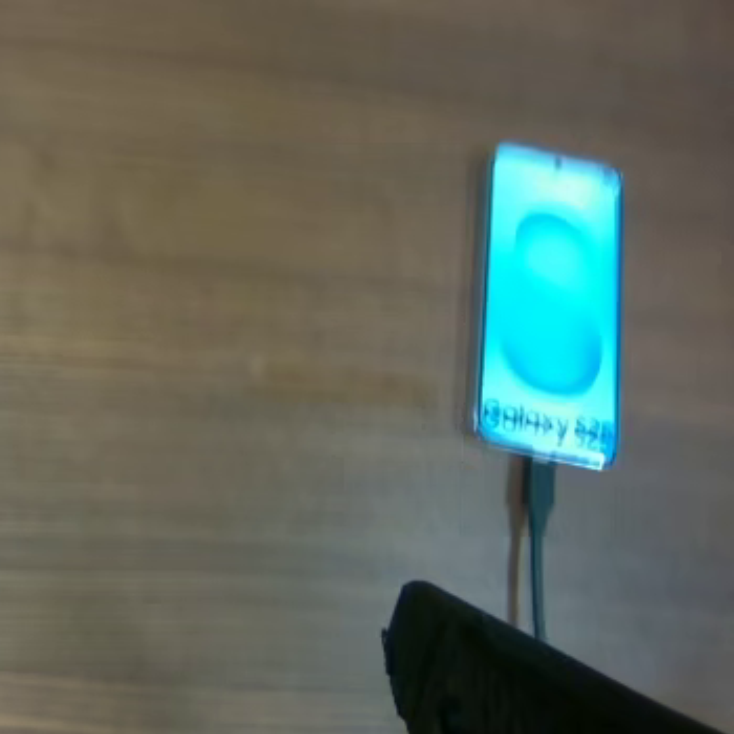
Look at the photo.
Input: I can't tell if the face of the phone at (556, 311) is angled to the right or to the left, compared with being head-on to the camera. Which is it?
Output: to the right
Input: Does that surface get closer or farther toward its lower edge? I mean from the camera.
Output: closer
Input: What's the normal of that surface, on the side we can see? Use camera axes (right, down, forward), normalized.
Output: x=0.48, y=-0.21, z=-0.85
